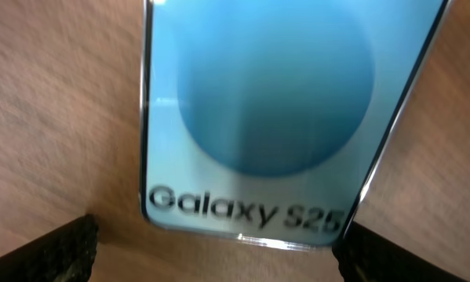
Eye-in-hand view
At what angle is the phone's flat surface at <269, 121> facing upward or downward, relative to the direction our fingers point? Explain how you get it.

Normal (right, down, forward): (0.04, 0.38, -0.92)
Fingers: (-0.05, -0.44, 0.90)
Result: 3 deg upward

